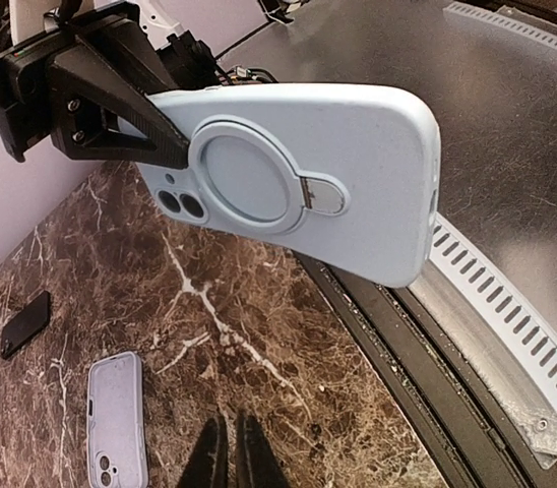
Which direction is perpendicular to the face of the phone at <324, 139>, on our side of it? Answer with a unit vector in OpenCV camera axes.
[-0.53, 0.62, -0.58]
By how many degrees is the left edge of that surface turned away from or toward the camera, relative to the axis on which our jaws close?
away from the camera by 39°
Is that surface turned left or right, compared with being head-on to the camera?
left
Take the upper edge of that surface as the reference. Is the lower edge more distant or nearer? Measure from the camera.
more distant
